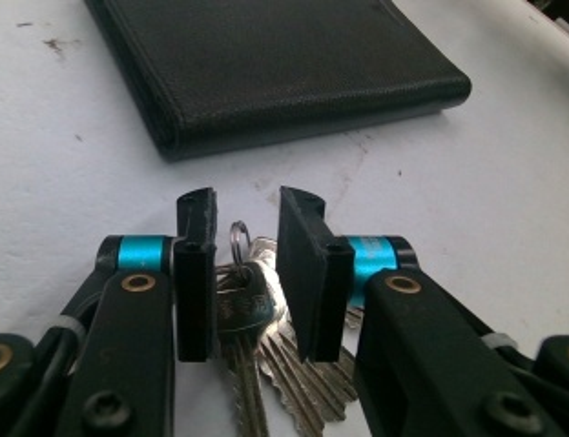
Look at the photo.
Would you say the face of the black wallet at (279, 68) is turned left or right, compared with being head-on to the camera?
right
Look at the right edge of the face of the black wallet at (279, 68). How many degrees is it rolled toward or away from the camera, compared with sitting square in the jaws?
19 deg away
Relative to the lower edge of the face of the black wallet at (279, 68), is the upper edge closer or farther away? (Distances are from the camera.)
farther away
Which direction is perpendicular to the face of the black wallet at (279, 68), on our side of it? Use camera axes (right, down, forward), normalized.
x=0.47, y=-0.49, z=-0.73
